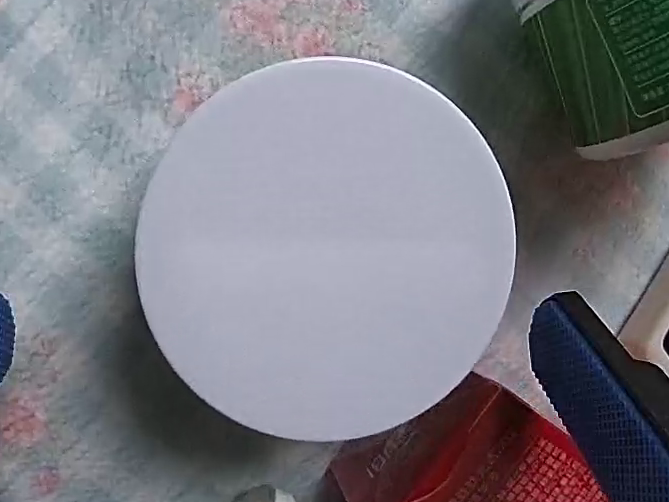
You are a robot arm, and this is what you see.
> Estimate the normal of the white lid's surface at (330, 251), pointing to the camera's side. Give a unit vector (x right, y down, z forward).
(0.20, 0.09, -0.98)
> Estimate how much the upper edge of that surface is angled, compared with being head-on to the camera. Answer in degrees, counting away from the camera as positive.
-5
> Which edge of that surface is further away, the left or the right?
The right edge
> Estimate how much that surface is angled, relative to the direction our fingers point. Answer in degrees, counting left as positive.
-6
